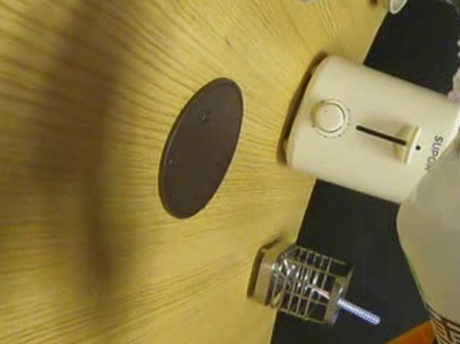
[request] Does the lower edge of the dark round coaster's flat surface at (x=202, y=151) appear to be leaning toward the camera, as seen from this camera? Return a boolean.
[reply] false
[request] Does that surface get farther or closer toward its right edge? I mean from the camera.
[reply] farther
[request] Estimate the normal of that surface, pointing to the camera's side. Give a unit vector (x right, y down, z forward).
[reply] x=0.87, y=0.32, z=-0.38
